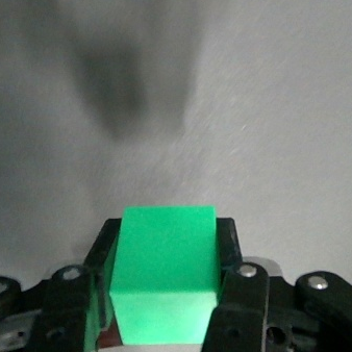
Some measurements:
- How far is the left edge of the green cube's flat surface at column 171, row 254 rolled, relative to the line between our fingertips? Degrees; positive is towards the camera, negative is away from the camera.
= 2
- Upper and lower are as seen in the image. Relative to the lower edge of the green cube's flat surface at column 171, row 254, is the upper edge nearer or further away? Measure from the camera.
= Further away.
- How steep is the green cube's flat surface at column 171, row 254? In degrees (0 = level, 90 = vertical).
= 88°.
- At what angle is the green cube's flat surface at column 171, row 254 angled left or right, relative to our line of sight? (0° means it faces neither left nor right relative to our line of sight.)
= Left by 2°.
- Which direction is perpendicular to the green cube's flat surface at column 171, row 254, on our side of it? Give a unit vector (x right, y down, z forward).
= (-0.02, -0.72, -0.69)
